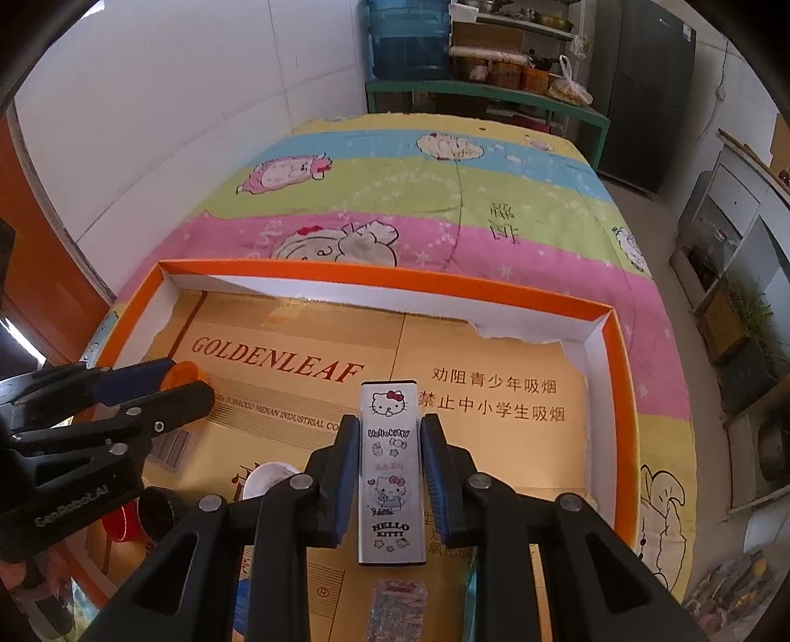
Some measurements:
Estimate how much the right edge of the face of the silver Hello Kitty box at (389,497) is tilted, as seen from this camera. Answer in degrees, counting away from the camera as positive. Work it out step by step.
Normal (right, down, forward): (0.00, -0.53, -0.85)
Result: -1

